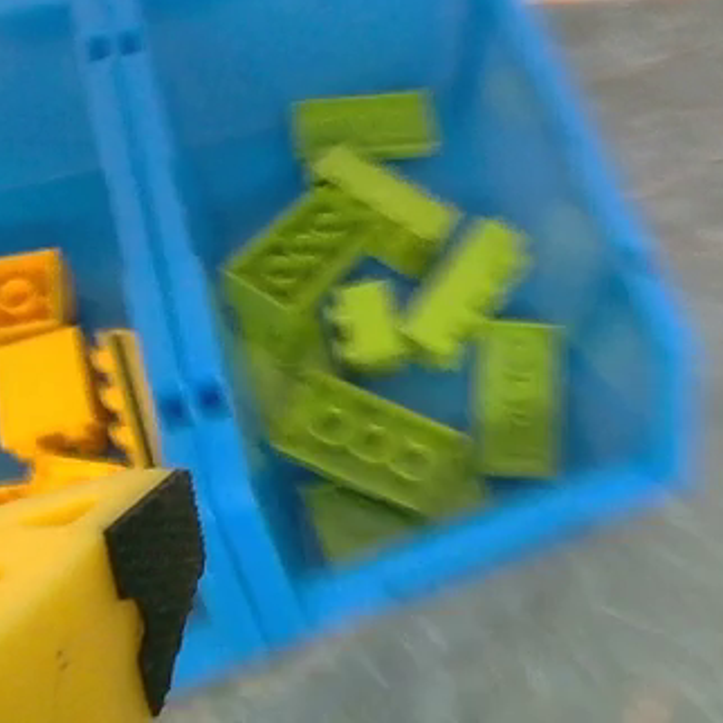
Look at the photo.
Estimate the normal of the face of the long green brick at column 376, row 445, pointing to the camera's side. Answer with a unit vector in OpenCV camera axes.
[-0.01, -0.24, -0.97]
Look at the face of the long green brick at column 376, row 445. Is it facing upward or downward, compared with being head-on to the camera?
Up.
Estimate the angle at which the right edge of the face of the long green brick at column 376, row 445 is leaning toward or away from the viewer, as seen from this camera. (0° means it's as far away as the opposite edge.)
0°.
